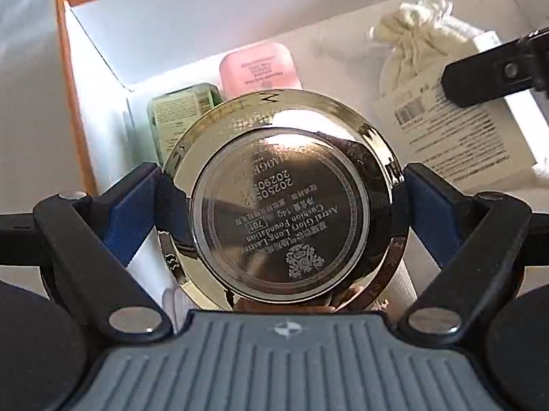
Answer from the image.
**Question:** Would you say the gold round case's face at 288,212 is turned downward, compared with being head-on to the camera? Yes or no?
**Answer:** Yes

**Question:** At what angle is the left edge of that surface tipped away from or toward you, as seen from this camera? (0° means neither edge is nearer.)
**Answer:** 2 deg toward me

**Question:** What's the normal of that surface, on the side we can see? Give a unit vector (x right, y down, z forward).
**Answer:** (0.01, 0.15, -0.99)

